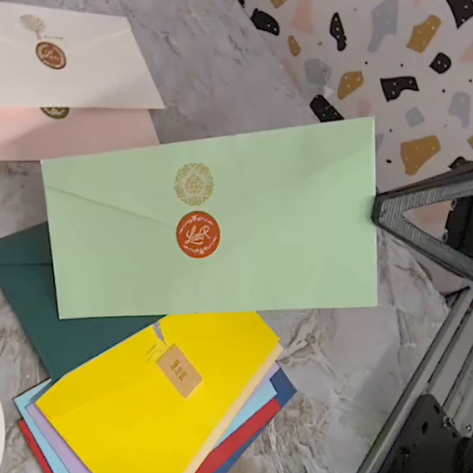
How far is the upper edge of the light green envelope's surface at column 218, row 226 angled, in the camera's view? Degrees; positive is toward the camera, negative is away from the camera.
5
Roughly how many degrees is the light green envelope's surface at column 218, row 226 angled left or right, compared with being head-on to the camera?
right by 3 deg
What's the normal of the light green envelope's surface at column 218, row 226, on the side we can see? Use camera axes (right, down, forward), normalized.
[0.08, 0.11, -0.99]
